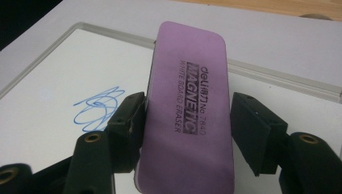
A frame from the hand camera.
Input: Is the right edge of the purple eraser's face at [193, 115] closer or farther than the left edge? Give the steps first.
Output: Normal (right, down, forward): [0.13, -0.39, -0.91]
Result: farther
